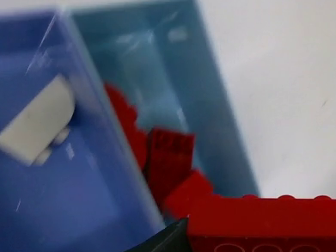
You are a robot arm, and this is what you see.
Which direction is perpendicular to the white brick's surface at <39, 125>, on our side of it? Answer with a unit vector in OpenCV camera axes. (0.40, -0.08, -0.91)
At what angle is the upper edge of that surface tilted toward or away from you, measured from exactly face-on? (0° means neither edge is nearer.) Away by 4 degrees
